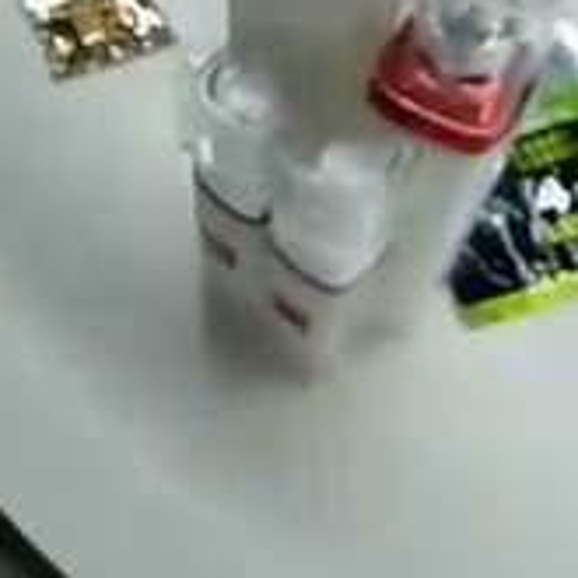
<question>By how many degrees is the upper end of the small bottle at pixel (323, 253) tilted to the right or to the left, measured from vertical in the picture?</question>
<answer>10 degrees right</answer>
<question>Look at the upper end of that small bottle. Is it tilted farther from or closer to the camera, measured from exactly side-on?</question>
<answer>closer</answer>
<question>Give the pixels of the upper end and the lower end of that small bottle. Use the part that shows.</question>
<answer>(342, 133) and (302, 371)</answer>
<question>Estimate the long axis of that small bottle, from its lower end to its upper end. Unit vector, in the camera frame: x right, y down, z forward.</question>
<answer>[0.06, -0.52, -0.85]</answer>
